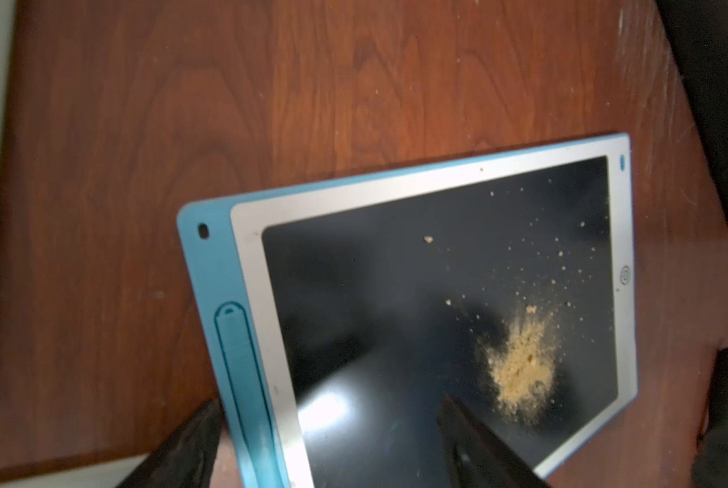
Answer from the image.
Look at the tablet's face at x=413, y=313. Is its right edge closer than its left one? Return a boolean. false
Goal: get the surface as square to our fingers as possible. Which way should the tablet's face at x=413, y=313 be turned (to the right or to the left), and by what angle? turn it left by 24 degrees
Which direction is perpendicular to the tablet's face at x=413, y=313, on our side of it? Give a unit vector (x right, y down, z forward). (0.49, 0.03, -0.87)
